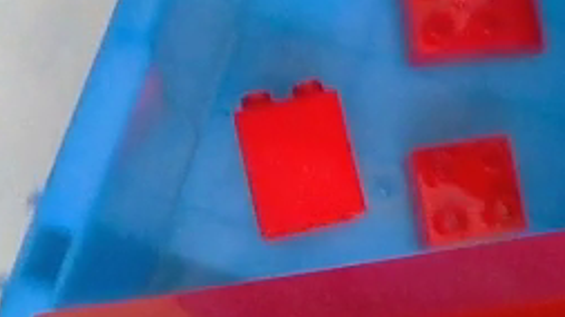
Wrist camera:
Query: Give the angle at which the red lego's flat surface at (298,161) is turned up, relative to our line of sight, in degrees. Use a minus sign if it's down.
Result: 7
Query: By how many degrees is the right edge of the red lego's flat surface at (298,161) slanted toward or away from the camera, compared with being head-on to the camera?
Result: 3 degrees away
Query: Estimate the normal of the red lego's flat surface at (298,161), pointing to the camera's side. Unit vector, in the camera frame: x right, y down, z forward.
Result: x=0.03, y=-0.13, z=-0.99
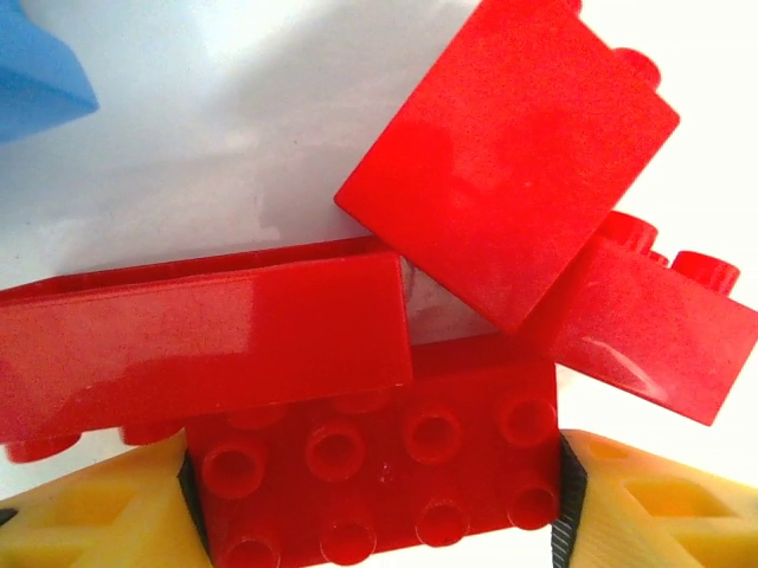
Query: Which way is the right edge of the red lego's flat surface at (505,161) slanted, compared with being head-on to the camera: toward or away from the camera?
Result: away
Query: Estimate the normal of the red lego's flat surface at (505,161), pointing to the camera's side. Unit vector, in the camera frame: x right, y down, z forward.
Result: x=0.09, y=0.16, z=-0.98
